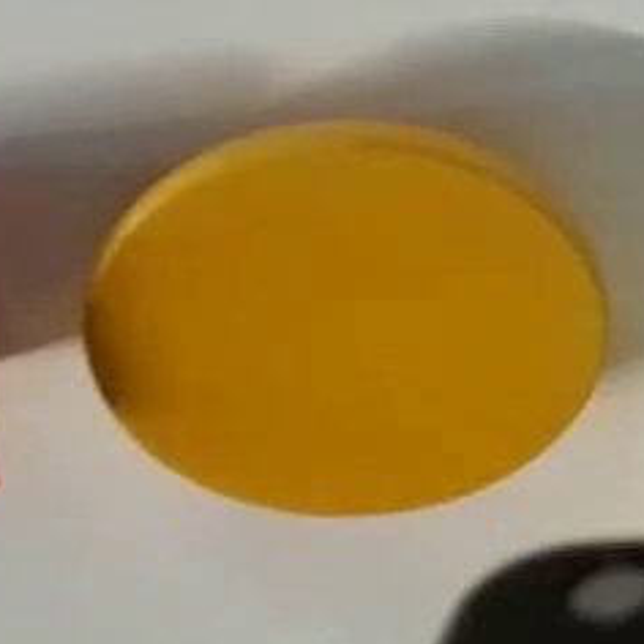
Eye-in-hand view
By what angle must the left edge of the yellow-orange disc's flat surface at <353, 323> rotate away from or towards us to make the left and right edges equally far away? turn it towards us by 4°
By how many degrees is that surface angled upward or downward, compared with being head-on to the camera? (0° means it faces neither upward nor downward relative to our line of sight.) downward by 35°
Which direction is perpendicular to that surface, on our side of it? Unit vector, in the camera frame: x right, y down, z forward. x=-0.07, y=0.58, z=-0.81
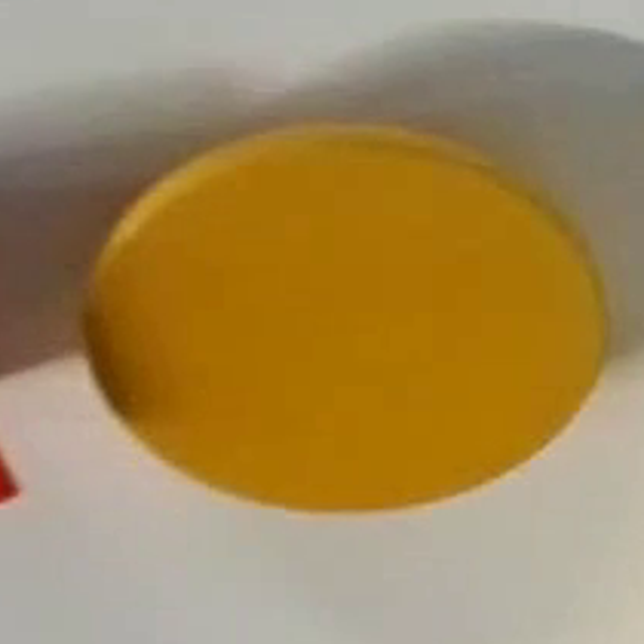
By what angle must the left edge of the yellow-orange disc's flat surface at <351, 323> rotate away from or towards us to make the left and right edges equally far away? turn it away from us by 3°
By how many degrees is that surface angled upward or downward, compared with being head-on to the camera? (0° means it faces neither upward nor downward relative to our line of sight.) downward by 32°
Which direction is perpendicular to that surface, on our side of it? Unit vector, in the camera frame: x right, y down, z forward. x=0.03, y=0.53, z=-0.85
